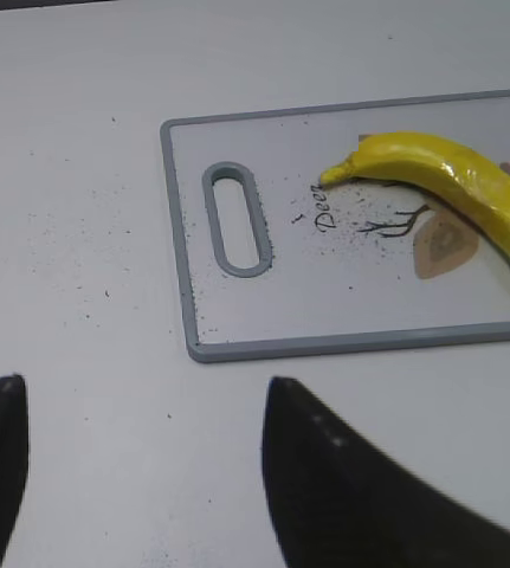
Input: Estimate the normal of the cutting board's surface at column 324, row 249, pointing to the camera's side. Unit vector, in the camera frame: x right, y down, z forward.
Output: x=0.11, y=-0.57, z=-0.82
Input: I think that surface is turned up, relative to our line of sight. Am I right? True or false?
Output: True.
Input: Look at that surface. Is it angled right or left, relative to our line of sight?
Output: Right.
